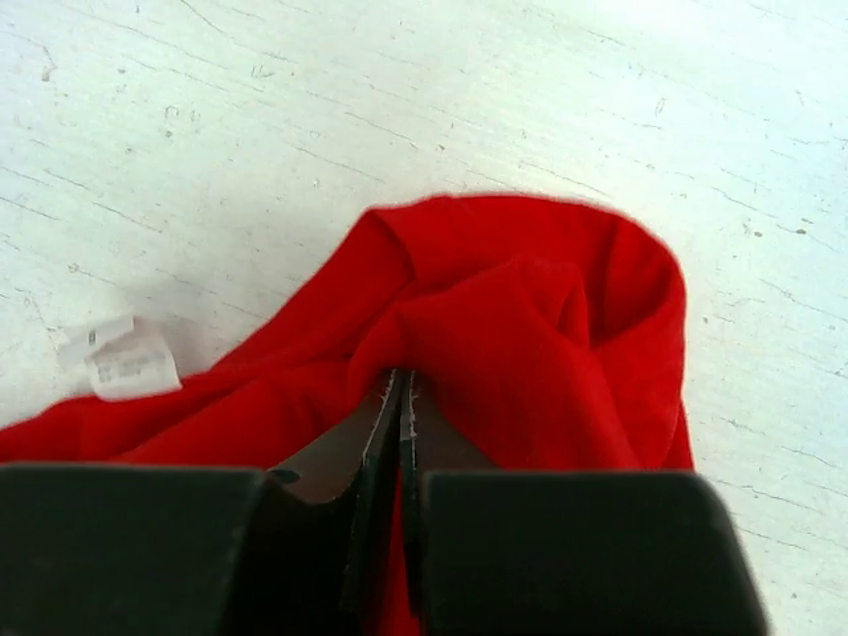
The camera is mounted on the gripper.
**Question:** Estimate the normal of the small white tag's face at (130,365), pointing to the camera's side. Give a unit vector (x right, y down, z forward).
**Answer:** (0.07, -0.07, -1.00)

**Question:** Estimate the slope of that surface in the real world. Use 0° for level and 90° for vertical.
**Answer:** 4 deg

